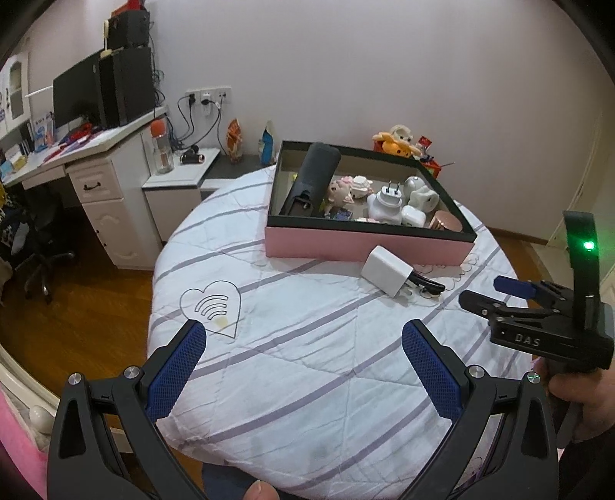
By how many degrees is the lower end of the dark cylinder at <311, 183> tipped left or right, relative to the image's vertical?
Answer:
23 deg left.
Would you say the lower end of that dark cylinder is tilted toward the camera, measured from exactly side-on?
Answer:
Yes.
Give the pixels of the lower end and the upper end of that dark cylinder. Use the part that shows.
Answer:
<295, 221> and <328, 144>
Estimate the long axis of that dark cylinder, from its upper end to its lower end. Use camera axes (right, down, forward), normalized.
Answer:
x=-0.36, y=0.92, z=-0.17
